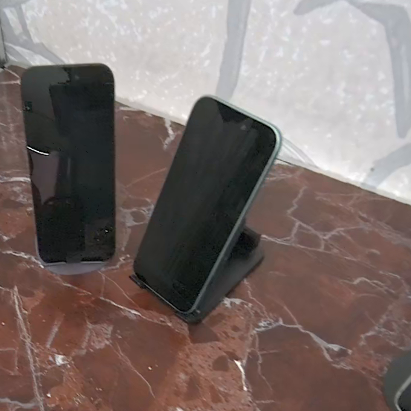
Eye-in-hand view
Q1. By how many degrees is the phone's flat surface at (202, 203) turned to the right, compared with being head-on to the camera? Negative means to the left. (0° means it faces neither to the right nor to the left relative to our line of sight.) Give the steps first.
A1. Normal (right, down, forward): [-0.46, 0.05, -0.89]
Result: -28

